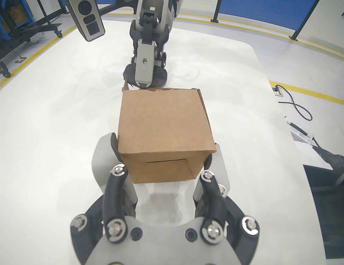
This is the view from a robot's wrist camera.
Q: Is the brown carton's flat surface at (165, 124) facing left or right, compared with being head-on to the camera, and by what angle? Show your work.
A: Normal (right, down, forward): (0.08, -0.59, -0.81)
Result: Right by 3 degrees
